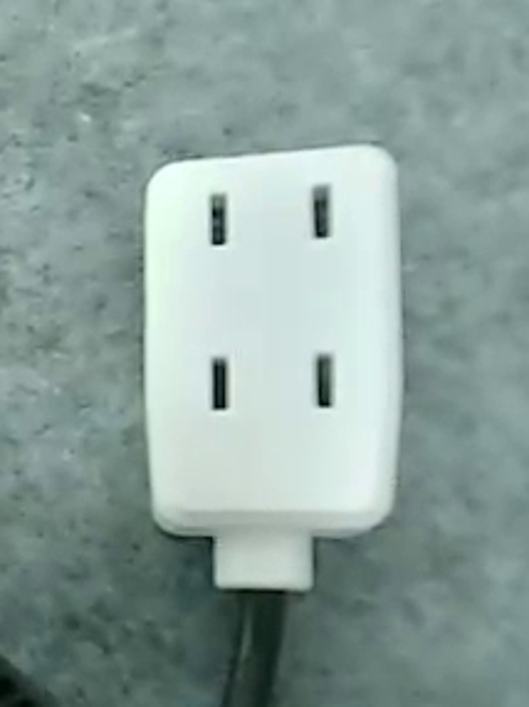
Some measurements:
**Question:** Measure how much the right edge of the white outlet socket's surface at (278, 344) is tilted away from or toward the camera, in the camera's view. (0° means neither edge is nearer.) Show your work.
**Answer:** Normal (right, down, forward): x=0.09, y=-0.22, z=-0.97
Result: away from the camera by 6 degrees

